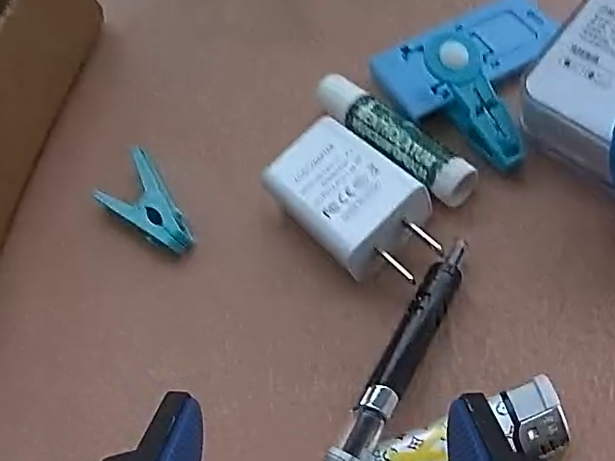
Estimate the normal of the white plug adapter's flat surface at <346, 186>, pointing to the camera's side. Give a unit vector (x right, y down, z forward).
[-0.33, -0.41, -0.85]
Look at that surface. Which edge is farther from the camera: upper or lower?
Upper.
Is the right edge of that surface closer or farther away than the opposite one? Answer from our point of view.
Closer.
